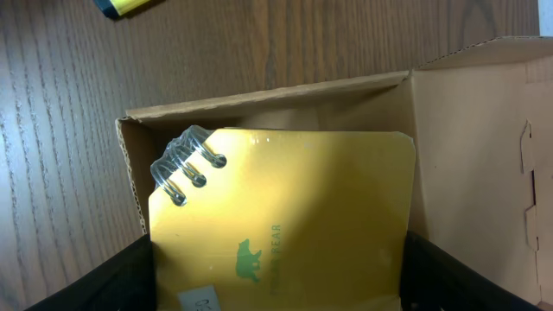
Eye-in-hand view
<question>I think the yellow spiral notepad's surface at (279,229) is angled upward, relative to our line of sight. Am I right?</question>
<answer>no</answer>
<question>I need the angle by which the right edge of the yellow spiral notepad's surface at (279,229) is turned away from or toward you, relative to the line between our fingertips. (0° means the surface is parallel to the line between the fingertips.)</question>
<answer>away by 4 degrees</answer>
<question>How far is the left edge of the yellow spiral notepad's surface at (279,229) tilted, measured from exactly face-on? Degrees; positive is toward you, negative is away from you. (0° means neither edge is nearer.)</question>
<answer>5</answer>
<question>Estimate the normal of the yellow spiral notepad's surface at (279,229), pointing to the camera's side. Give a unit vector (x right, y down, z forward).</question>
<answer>x=0.06, y=0.10, z=-0.99</answer>
